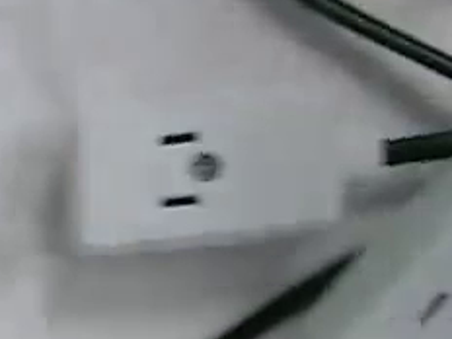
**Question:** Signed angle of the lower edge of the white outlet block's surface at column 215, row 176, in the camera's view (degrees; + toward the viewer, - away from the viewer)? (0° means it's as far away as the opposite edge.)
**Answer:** 6

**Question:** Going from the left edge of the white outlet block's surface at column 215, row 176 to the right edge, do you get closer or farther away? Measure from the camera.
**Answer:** farther away

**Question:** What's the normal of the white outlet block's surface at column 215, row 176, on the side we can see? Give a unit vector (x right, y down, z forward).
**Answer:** [0.26, -0.10, -0.96]

